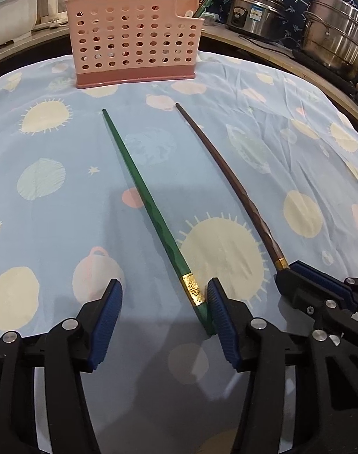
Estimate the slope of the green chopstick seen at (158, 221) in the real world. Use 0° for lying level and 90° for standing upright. 1°
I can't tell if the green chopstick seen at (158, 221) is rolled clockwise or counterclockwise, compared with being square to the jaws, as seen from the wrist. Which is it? Counterclockwise
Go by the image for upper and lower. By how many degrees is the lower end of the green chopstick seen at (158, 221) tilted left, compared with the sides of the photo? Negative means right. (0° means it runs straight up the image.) -26
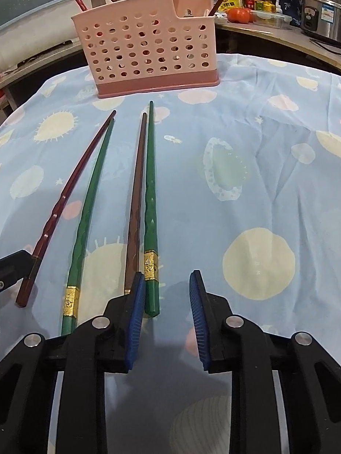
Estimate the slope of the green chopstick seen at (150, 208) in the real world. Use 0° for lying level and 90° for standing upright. 1°
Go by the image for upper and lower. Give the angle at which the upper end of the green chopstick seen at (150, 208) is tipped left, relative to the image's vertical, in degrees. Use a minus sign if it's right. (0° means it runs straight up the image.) 0
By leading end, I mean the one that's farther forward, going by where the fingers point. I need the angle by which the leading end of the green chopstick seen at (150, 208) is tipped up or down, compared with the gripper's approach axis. 40° up
